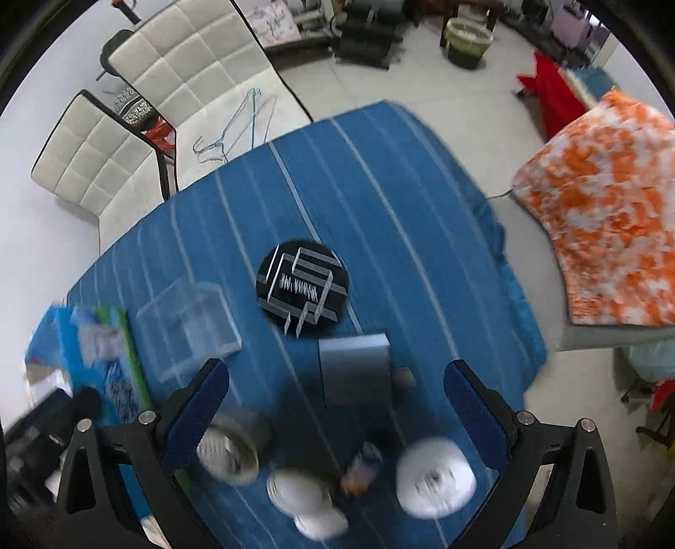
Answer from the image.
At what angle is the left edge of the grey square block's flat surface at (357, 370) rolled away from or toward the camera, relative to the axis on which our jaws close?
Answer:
8° away
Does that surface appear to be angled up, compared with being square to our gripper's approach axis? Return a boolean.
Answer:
true
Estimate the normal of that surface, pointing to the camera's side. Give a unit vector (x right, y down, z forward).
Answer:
[-0.13, -0.13, -0.98]
